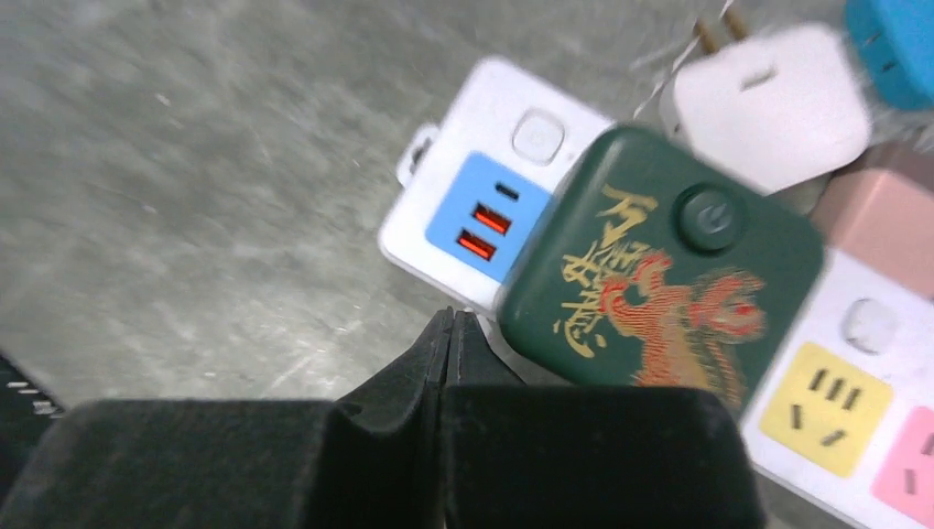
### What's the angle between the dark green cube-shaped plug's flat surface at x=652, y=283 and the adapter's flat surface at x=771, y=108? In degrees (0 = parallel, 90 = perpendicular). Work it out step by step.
Normal (right, down, forward): [-0.05, 0.00, -1.00]
Other normal: [-0.03, -0.05, -1.00]
Result: 3°

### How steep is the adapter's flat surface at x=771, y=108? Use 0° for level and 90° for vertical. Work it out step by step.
Normal (right, down, forward): [-0.03, -0.05, -1.00]
Up: [-0.03, -0.04, -1.00]
Result: 1°

